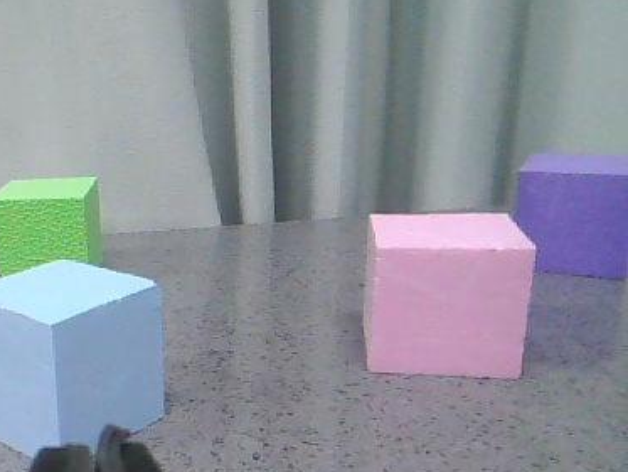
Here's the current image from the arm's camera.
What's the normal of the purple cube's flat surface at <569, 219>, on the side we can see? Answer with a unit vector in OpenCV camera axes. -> [-0.35, 0.24, -0.91]
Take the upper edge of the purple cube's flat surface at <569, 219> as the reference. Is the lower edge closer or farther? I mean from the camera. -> farther
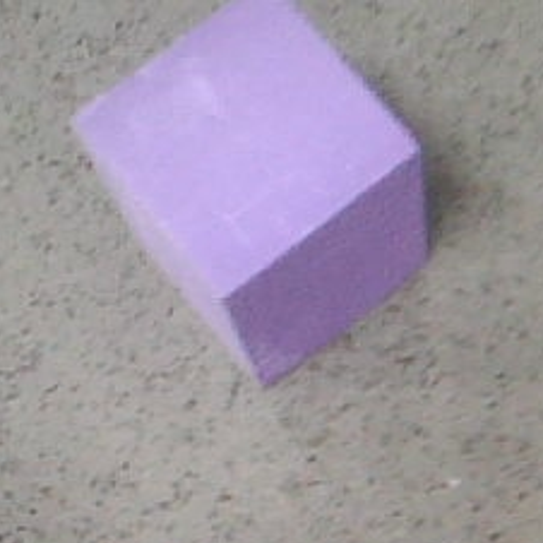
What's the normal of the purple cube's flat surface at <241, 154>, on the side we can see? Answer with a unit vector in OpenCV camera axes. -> [-0.13, -0.41, -0.90]
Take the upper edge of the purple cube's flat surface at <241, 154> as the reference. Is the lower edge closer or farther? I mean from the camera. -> closer
